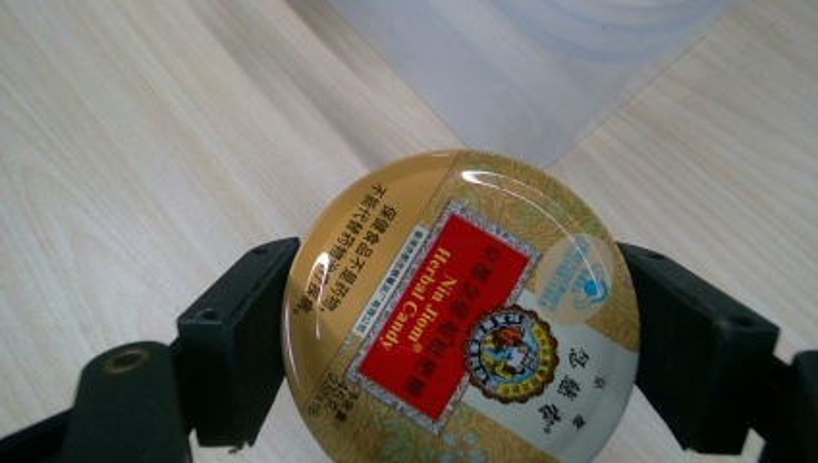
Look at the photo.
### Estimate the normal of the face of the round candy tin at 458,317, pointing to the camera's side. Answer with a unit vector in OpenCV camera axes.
[0.00, -0.18, -0.98]

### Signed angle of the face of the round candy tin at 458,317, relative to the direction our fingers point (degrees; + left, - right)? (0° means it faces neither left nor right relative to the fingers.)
1

